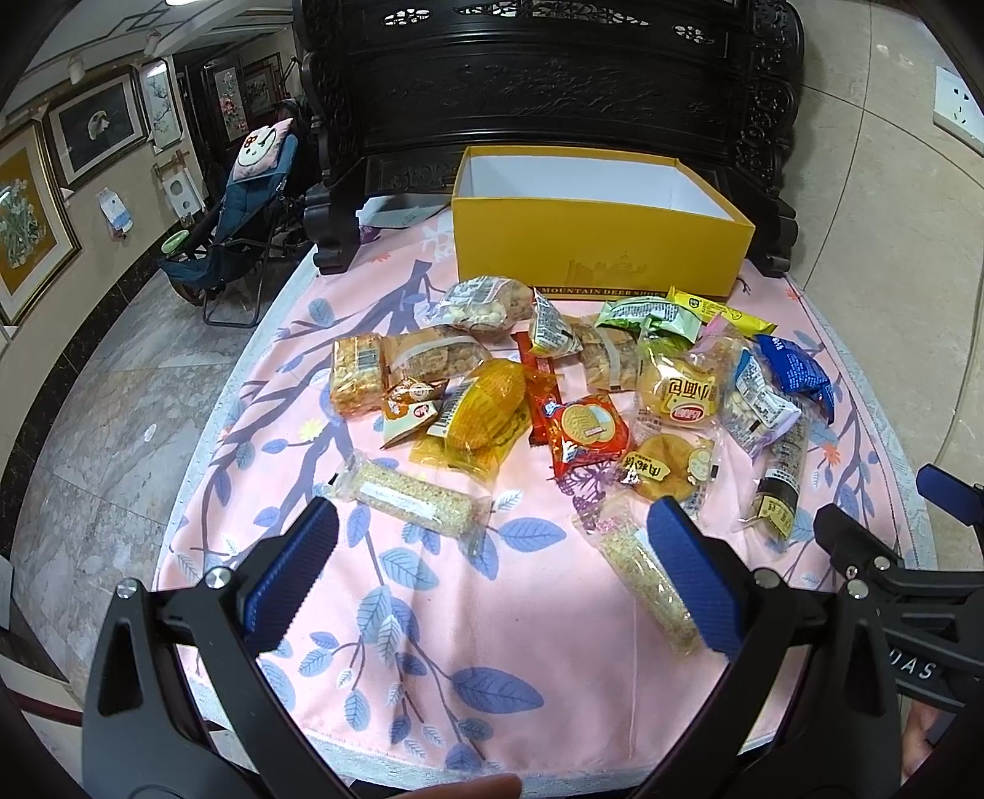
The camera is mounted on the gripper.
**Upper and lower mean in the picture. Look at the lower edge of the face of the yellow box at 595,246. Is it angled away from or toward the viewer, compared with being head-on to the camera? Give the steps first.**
Normal (right, down, forward): [-0.02, 0.80, -0.60]
Result: Away.

